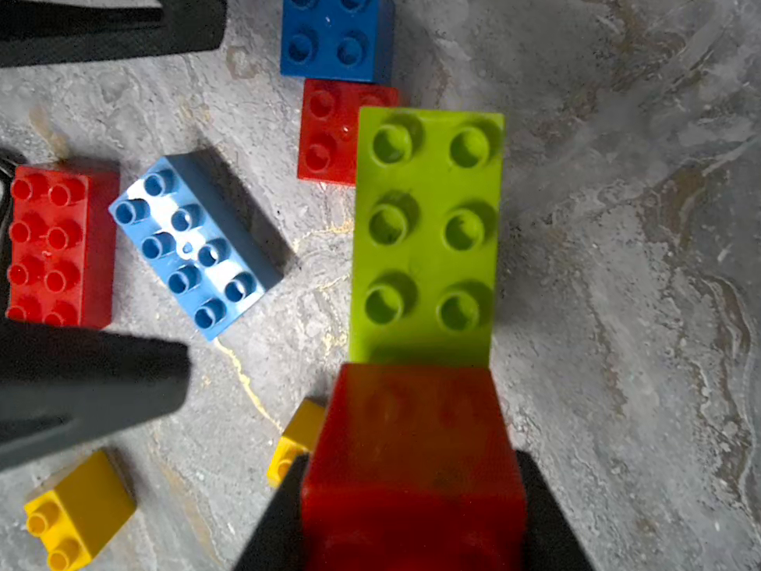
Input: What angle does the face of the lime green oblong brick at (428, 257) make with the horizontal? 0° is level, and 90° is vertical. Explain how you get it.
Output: Normal (right, down, forward): (-0.12, 0.17, -0.98)
Up: (-0.17, 0.26, -0.95)
Result: 6 deg.
